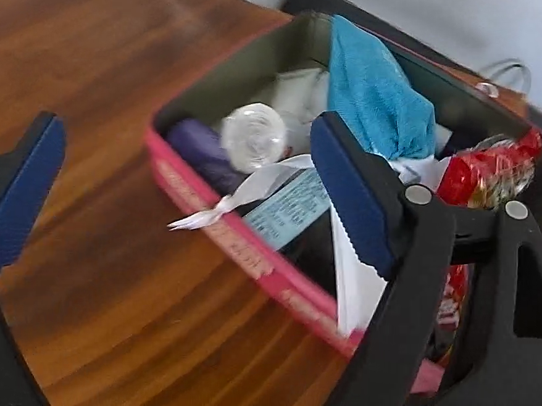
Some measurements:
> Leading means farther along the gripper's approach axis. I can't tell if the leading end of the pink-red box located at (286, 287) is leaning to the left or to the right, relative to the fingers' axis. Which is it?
Left
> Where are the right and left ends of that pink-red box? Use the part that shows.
(359, 347) and (215, 220)
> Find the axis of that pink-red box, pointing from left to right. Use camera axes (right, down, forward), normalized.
[0.72, 0.67, -0.17]
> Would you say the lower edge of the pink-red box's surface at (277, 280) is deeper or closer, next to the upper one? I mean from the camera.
Deeper
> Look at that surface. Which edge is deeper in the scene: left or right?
The left edge
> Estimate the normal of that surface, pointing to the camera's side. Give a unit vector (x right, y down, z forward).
[-0.68, 0.63, -0.39]
